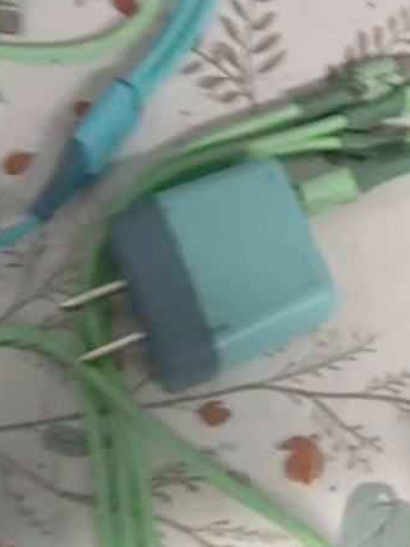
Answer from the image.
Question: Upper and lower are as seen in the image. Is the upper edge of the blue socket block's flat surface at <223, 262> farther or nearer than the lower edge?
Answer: Farther

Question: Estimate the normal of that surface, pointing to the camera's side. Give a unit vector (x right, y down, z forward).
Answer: [0.07, -0.26, -0.96]

